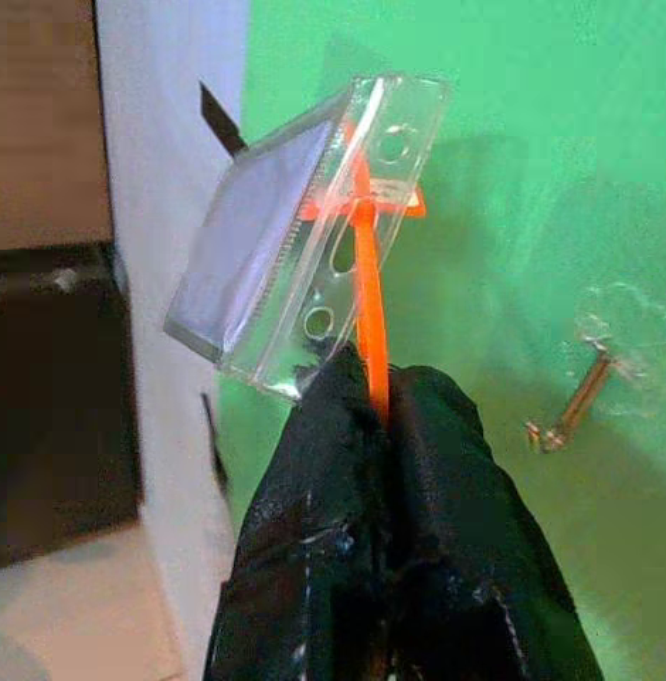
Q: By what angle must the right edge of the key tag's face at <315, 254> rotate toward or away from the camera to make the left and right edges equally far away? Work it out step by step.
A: Normal (right, down, forward): x=-0.19, y=0.03, z=-0.98
Result: turn it away from the camera by 13 degrees
